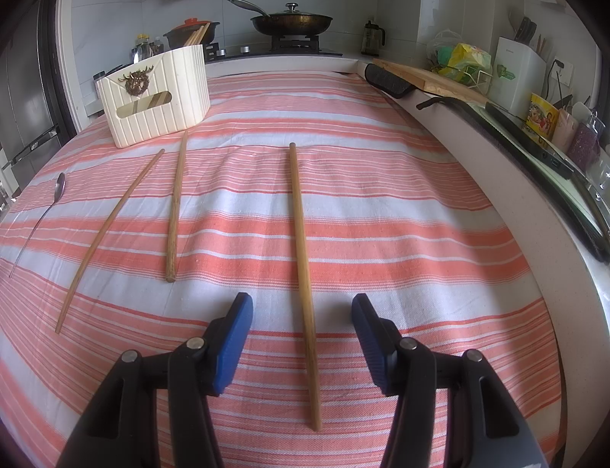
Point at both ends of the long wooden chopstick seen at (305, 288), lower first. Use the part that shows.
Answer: (317, 431) and (292, 142)
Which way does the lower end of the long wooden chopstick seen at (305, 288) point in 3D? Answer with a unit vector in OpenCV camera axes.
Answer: (0.08, 0.76, -0.65)
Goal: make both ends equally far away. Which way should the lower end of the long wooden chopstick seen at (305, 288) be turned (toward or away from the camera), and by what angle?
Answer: turn it 42 degrees away from the camera
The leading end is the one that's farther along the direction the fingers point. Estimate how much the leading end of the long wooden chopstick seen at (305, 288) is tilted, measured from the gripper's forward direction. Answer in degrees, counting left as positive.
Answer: 5
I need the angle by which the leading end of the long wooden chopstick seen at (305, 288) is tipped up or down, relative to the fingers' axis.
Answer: 35 degrees up
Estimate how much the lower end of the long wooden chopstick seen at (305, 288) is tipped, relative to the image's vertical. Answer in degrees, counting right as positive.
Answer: 5
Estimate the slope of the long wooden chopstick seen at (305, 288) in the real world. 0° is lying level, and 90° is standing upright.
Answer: 0 degrees
